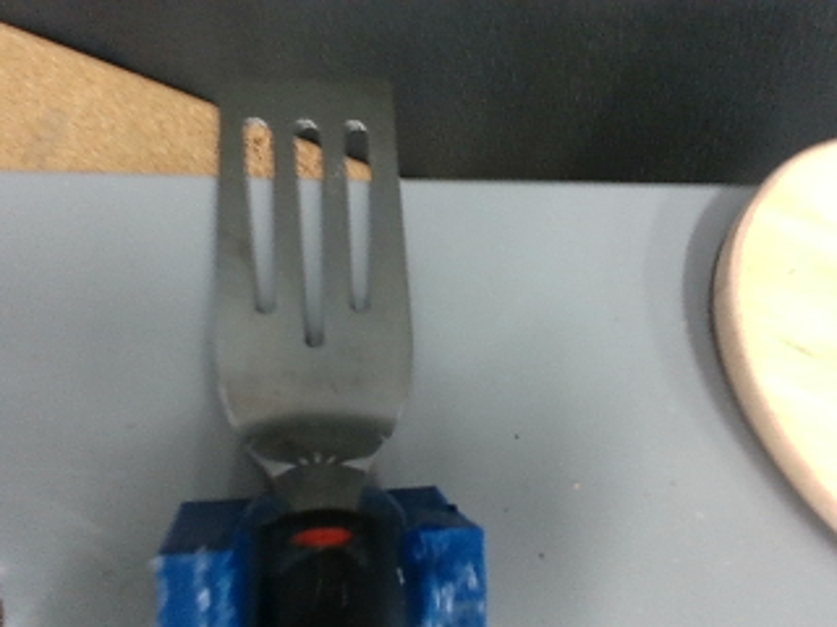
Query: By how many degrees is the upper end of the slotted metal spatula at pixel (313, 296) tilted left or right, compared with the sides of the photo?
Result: 1 degree left.
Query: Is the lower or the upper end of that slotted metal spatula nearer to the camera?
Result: The lower end.
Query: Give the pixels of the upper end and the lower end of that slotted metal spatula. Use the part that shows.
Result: (310, 82) and (316, 507)
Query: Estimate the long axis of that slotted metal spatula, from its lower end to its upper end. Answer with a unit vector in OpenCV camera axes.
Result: [-0.06, -0.94, 0.34]
